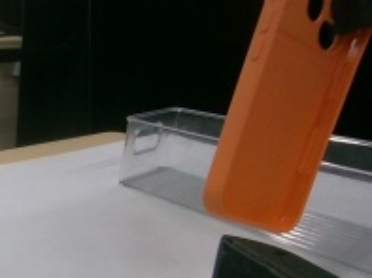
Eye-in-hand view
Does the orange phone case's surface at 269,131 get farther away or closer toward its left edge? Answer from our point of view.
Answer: closer
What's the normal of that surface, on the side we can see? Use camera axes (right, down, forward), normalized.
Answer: x=0.67, y=0.03, z=-0.74
